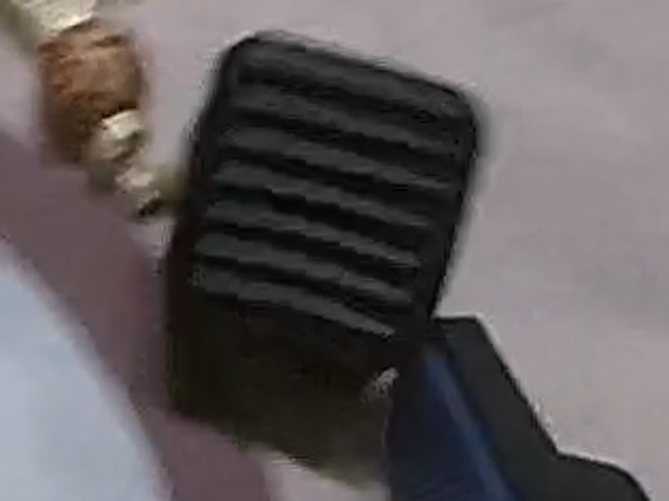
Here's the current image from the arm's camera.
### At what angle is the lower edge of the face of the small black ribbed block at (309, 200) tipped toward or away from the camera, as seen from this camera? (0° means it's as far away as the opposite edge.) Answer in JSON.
{"direction": "none", "degrees": 0}

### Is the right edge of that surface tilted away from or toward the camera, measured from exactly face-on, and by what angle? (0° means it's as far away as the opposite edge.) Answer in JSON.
{"direction": "away", "degrees": 3}

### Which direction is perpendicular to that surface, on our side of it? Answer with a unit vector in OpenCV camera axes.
x=0.07, y=0.04, z=-1.00

